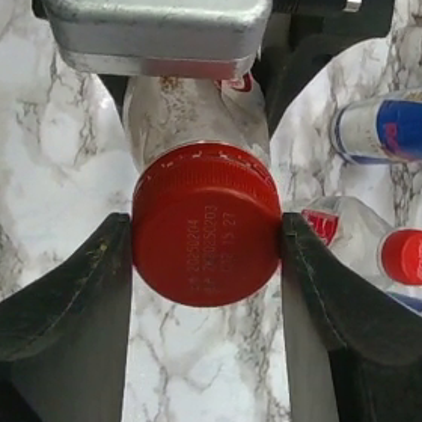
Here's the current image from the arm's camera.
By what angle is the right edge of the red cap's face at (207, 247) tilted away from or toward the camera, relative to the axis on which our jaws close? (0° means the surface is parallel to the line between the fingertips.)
4 degrees away
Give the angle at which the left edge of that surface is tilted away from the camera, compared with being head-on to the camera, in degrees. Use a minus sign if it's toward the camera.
-3
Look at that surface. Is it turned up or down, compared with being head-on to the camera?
Down
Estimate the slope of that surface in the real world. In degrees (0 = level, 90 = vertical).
33 degrees
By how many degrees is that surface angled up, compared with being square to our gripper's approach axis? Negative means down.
24
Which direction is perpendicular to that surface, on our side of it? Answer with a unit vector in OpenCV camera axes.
x=0.05, y=0.52, z=-0.85
